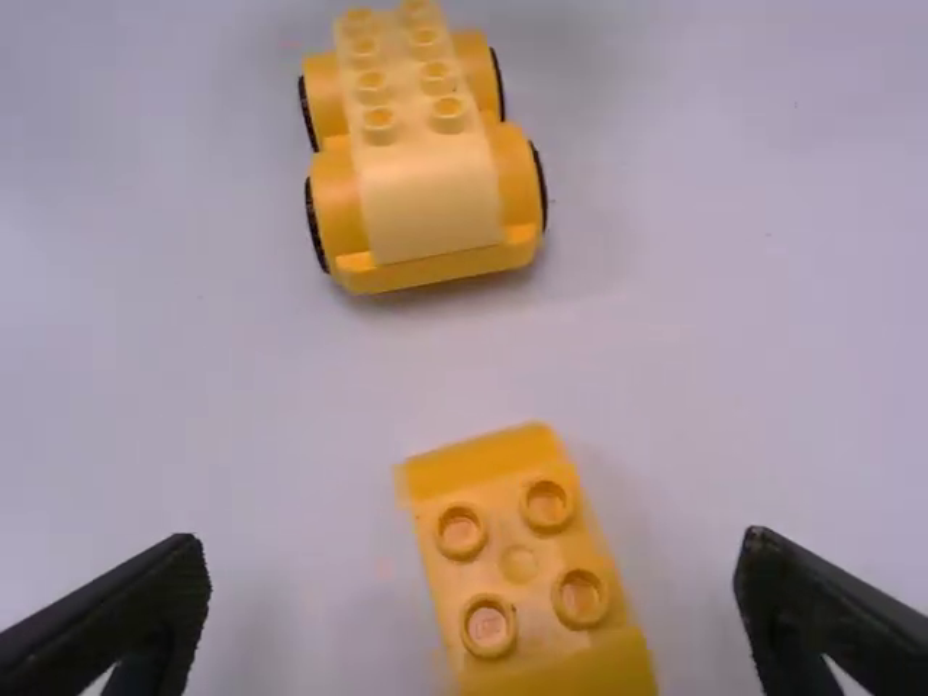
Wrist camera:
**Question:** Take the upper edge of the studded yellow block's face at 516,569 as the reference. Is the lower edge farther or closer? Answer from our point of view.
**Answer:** Closer.

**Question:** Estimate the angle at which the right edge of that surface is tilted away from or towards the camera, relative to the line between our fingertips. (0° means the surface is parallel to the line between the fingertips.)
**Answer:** Towards the camera by 2°.

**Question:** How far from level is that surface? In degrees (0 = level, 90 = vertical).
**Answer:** 2°.

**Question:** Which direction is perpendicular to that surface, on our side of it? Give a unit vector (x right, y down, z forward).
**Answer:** (-0.05, -0.52, -0.85)

